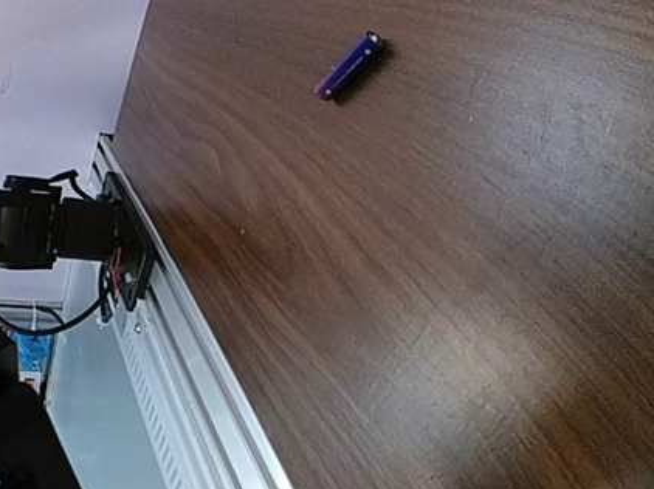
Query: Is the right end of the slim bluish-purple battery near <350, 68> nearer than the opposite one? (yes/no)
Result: Yes
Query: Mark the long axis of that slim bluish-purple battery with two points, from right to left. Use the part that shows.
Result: <380, 38> and <319, 97>
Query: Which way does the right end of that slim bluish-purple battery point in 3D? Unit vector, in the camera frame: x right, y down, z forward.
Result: x=0.64, y=-0.44, z=-0.63
